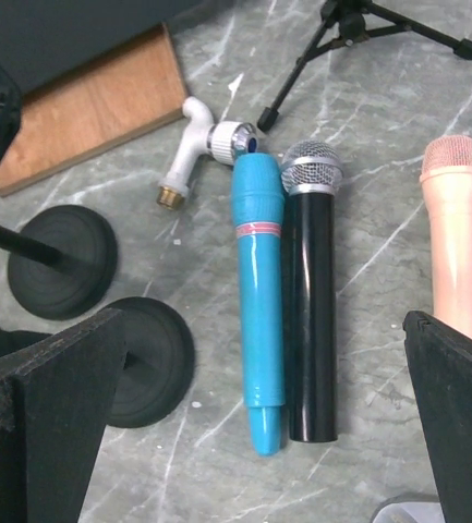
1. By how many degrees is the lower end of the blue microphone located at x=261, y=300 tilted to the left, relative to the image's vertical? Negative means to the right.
-3
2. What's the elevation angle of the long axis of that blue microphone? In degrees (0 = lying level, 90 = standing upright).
4 deg
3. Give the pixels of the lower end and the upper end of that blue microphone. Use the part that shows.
x=269, y=455 and x=254, y=153
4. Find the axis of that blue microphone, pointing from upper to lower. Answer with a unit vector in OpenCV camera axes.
x=0.04, y=0.98, z=-0.19
